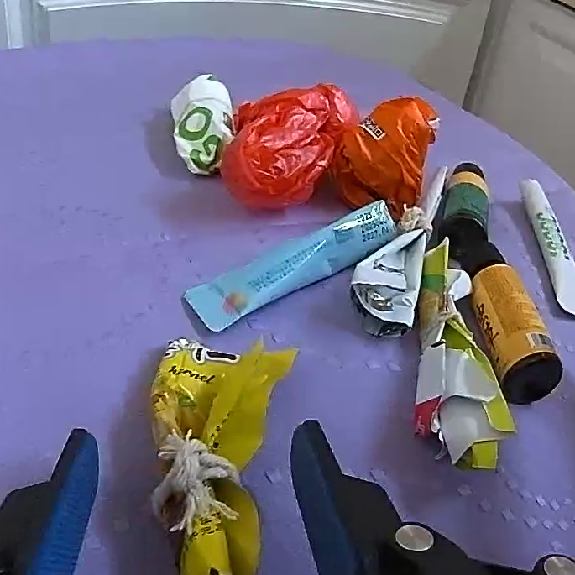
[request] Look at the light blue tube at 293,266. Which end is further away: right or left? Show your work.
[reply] Ends: left 193,316; right 392,216
Axis, right to left (right, down, forward): [-0.82, 0.42, -0.39]
Result: The right end
